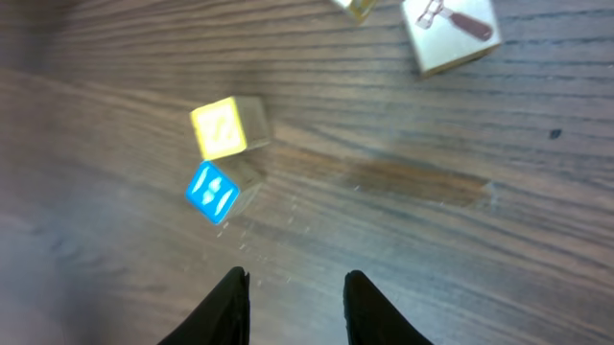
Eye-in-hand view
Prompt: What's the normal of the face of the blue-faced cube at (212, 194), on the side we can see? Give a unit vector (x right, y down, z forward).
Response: (-0.35, 0.21, -0.91)

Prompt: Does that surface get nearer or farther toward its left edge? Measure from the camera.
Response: farther

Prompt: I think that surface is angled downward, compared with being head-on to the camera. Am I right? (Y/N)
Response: Y

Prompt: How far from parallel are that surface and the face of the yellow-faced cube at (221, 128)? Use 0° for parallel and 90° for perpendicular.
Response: 2°

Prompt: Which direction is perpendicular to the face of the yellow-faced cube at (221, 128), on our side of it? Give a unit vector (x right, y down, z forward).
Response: (-0.37, 0.25, -0.90)

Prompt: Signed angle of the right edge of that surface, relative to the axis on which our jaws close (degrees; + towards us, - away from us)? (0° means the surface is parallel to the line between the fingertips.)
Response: 22

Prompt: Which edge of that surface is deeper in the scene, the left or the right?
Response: left

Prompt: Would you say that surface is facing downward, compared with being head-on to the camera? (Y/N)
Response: Y

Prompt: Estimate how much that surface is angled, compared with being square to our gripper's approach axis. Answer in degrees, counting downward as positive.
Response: -9

